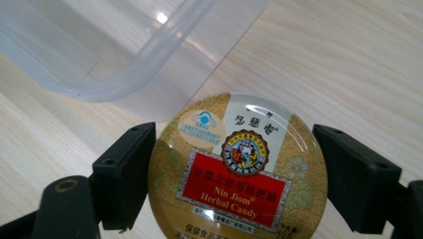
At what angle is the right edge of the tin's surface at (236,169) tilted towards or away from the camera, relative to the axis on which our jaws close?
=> 4° towards the camera
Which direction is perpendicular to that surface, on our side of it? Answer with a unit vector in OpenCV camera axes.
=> x=-0.06, y=-0.08, z=-1.00
